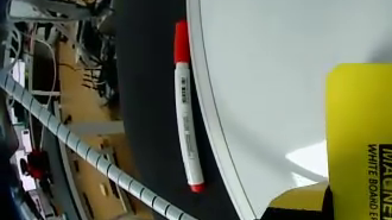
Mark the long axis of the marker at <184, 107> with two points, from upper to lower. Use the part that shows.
<184, 20> and <198, 192>
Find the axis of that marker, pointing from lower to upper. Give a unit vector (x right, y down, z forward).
[-0.08, -1.00, 0.01]
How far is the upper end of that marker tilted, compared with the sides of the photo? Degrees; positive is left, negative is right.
4
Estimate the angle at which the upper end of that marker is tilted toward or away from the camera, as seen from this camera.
2 deg away from the camera.
